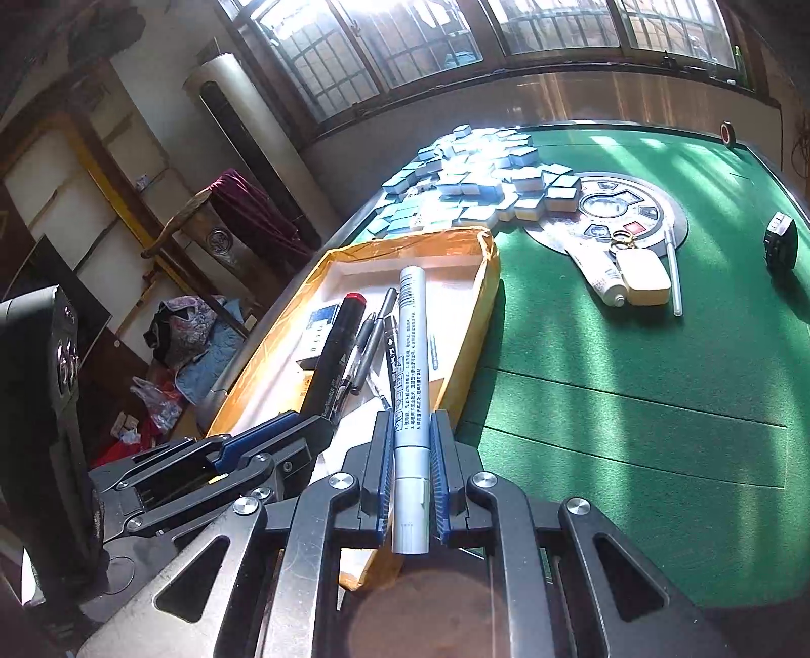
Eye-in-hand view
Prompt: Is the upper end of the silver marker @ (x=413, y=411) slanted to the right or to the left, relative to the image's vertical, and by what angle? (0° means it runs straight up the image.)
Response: 0 deg

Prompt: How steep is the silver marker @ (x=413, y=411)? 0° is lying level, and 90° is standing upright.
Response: 6 deg

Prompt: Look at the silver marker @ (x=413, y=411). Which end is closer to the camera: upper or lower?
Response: the lower end

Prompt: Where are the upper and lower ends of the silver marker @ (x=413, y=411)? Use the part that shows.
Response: (x=413, y=265) and (x=412, y=555)

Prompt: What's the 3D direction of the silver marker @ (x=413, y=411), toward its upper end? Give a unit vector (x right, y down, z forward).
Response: [0.02, -0.80, 0.61]

